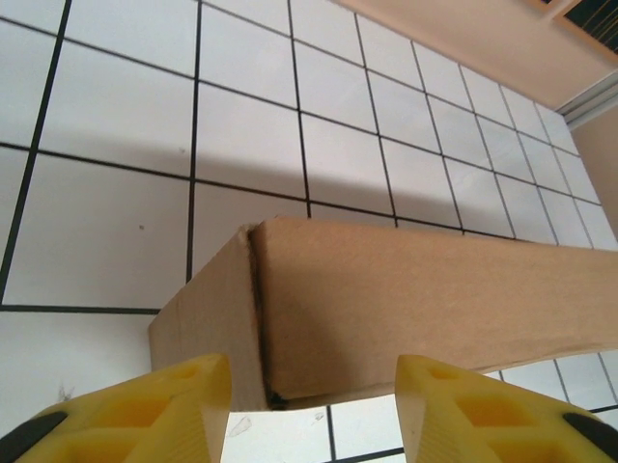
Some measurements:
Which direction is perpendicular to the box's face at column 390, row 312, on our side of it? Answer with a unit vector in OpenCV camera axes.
x=0.47, y=-0.32, z=-0.82
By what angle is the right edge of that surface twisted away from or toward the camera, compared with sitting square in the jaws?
28 degrees away
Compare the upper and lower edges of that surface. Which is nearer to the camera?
lower
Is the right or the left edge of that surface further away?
right
